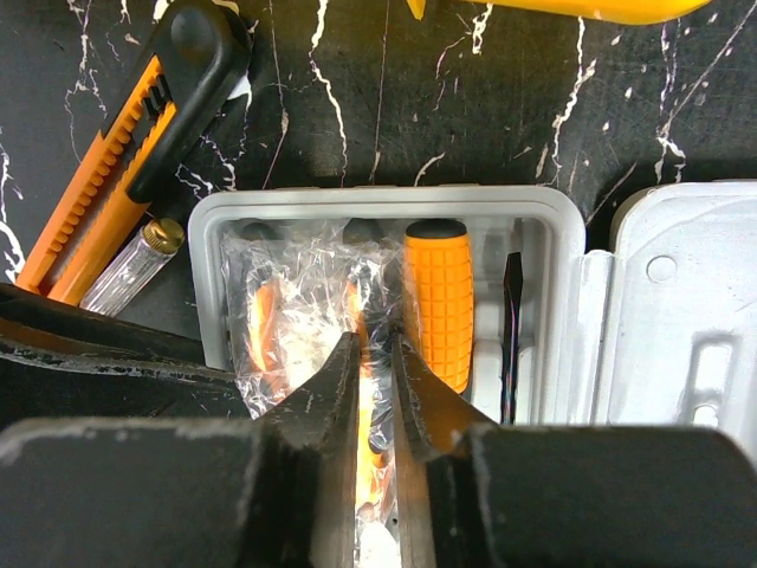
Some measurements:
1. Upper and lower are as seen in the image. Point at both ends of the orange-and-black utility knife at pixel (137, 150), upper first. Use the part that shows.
(230, 8) and (43, 296)
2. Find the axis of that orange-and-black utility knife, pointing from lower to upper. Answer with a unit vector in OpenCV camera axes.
x=0.68, y=-0.61, z=-0.40
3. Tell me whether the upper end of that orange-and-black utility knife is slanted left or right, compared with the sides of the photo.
right
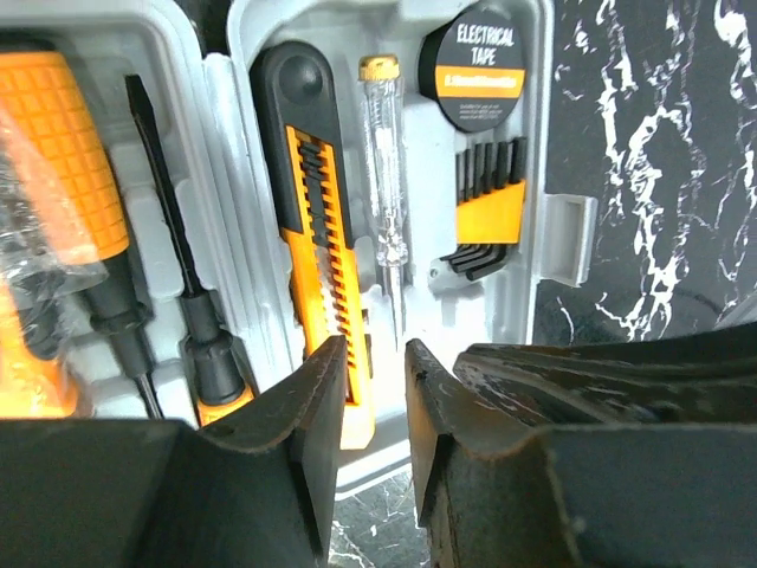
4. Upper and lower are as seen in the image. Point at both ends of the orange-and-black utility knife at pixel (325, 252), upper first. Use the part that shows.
(277, 43) and (369, 446)
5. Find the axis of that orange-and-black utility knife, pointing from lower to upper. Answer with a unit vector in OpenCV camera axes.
x=-0.16, y=-0.89, z=-0.43
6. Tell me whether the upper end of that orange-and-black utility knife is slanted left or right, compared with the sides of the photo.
left
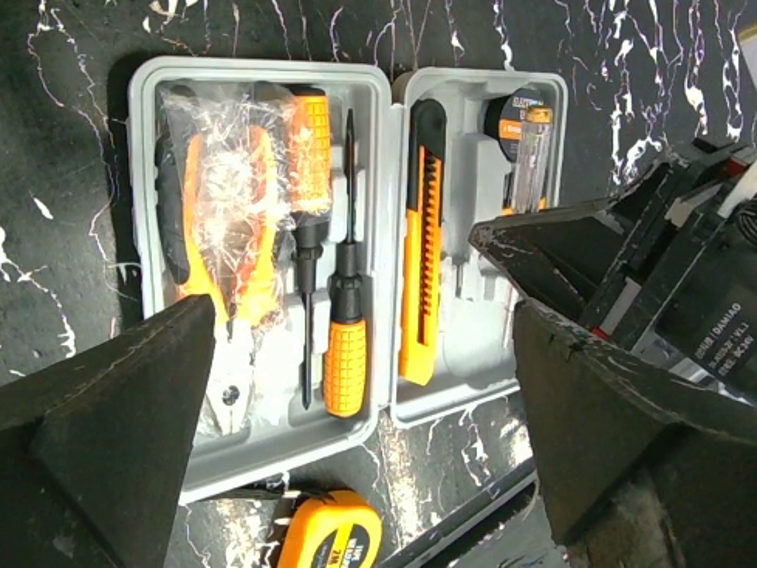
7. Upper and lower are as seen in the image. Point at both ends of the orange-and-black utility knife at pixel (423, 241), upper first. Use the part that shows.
(428, 99) and (418, 384)
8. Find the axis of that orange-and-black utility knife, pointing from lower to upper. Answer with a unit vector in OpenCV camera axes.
x=0.02, y=-0.95, z=-0.31
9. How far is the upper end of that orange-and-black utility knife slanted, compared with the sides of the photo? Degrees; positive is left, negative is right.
-2
